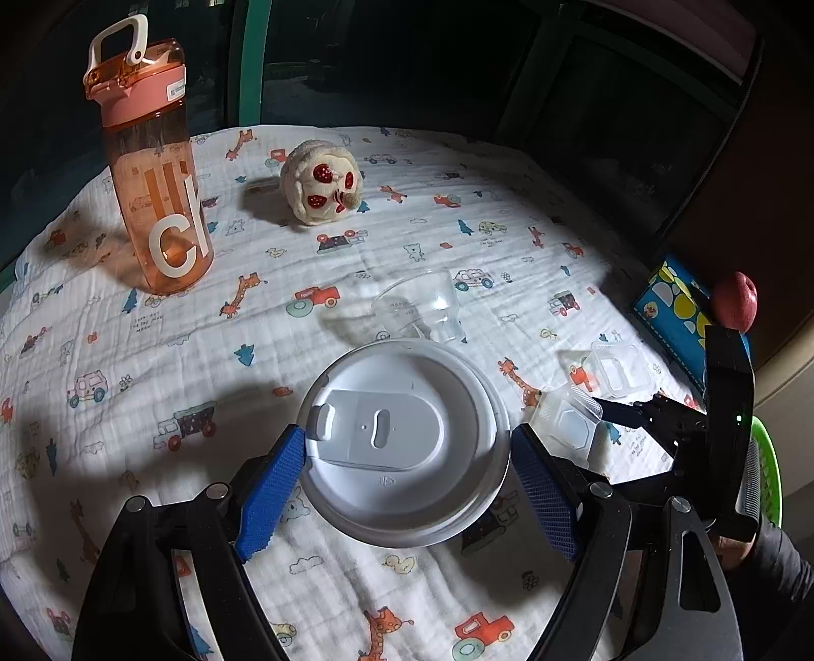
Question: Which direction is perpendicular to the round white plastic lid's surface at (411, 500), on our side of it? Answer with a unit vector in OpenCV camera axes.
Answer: [-0.05, -0.45, -0.89]

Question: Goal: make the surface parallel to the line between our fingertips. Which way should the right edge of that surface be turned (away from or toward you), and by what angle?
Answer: turn it 4° away from me

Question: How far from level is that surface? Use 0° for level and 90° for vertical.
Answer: 18°

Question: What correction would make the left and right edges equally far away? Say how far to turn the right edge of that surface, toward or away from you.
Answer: turn it 2° away from me

